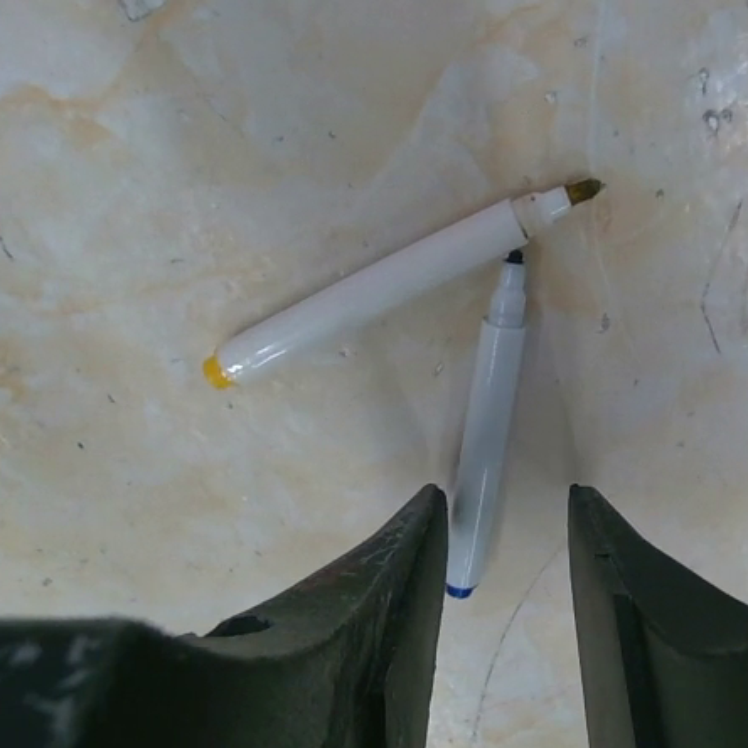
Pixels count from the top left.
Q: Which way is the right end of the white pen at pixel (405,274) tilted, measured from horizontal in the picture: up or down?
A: Up.
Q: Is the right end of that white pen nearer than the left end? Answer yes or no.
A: Yes.
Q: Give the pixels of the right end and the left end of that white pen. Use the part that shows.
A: (599,180) and (204,374)
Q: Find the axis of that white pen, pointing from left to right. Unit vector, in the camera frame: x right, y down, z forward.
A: x=0.82, y=-0.39, z=-0.42
